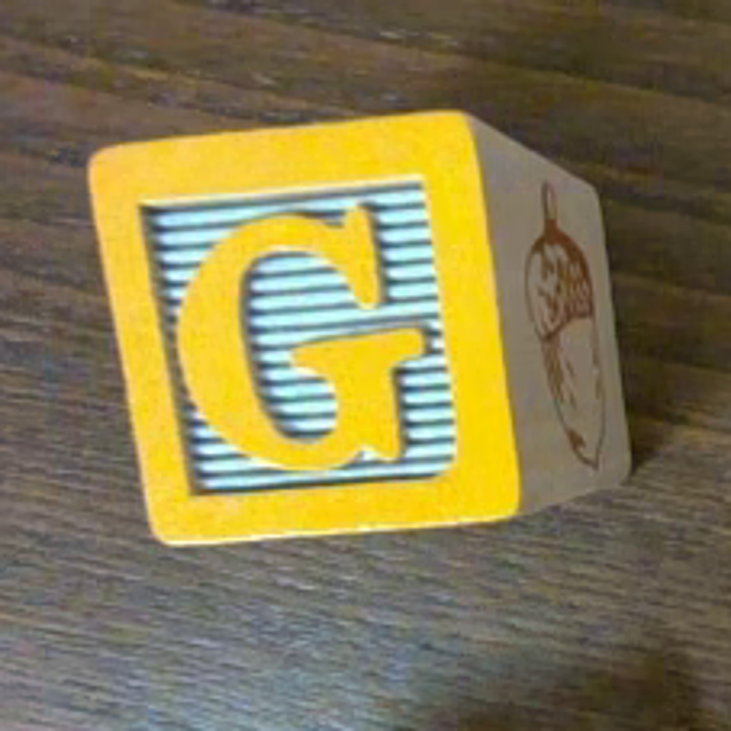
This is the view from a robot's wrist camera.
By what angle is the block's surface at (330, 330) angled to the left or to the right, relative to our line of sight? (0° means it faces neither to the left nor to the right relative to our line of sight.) 29° to the left
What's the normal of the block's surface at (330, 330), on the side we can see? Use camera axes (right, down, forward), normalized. [-0.46, -0.01, -0.89]
